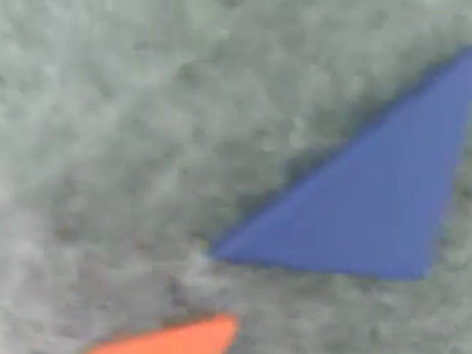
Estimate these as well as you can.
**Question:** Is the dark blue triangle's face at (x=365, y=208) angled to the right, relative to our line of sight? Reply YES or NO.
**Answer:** YES

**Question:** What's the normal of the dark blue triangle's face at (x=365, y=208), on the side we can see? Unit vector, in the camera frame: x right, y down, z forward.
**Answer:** x=0.20, y=0.03, z=-0.98

